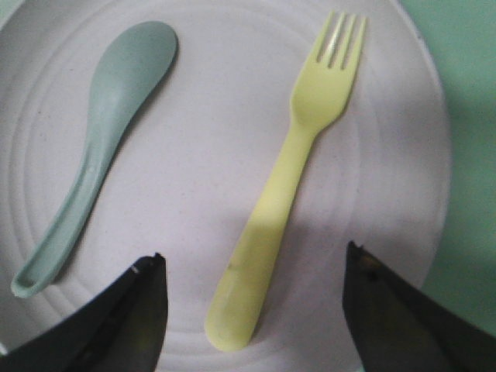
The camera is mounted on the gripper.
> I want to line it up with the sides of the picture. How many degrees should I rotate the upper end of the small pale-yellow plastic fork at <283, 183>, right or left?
Turn it 21 degrees left
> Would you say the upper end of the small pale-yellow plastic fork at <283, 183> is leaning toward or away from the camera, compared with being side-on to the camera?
Away
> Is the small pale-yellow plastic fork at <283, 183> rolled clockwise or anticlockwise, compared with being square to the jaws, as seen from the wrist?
Clockwise
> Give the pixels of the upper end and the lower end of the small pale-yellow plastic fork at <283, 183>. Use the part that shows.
<349, 13> and <219, 349>
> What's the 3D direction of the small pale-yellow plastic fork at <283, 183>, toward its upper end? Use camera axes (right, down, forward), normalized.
[0.37, -0.92, 0.10]
